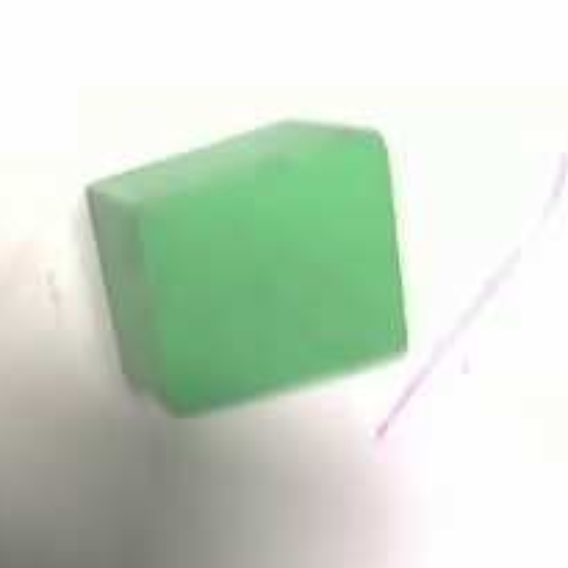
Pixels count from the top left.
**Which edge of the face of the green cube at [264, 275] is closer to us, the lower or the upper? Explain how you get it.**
Normal (right, down, forward): [0.33, 0.18, -0.93]
Result: Upper.

